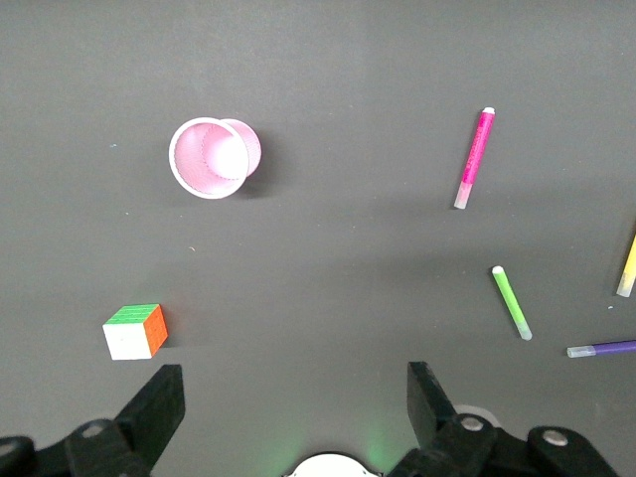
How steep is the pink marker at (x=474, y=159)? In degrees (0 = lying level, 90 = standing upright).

0 degrees

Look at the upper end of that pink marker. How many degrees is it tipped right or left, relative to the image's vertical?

right by 17 degrees

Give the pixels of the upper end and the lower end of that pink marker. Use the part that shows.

(x=490, y=107) and (x=459, y=208)

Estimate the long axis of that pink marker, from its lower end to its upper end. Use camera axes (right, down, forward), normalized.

[0.18, -0.93, -0.33]

